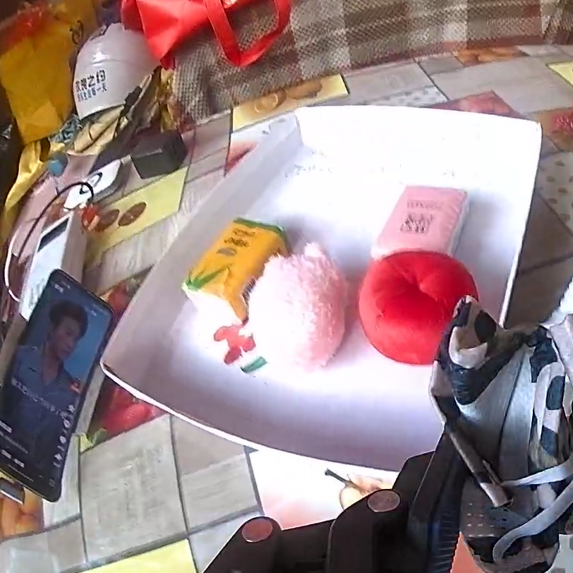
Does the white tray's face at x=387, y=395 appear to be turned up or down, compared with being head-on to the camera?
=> up
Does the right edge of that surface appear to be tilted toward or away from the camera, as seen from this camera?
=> toward
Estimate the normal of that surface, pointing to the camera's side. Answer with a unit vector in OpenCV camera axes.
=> (-0.34, -0.65, -0.69)
